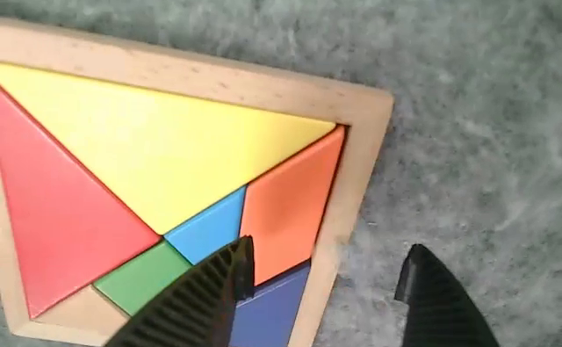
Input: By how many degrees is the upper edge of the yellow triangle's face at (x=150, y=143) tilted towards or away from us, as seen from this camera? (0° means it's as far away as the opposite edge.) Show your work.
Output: Normal (right, down, forward): (-0.04, 0.43, -0.90)
Result: 23° towards
